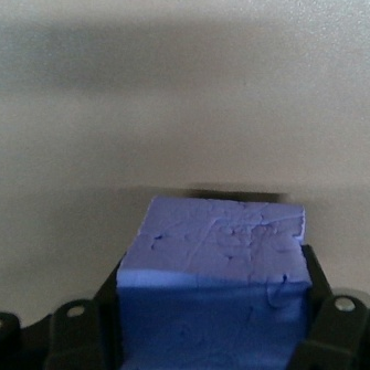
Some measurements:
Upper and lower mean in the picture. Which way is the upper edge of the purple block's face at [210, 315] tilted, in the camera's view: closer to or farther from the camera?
Closer

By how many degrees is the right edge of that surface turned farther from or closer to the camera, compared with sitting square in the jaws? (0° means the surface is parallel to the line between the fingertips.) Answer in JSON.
{"direction": "closer", "degrees": 1}

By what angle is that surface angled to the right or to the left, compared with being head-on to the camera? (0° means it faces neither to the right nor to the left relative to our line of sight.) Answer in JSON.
{"direction": "left", "degrees": 6}

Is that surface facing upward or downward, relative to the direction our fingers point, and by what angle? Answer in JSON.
{"direction": "down", "degrees": 4}

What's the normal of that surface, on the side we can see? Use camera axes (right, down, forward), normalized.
[-0.15, 0.36, -0.92]

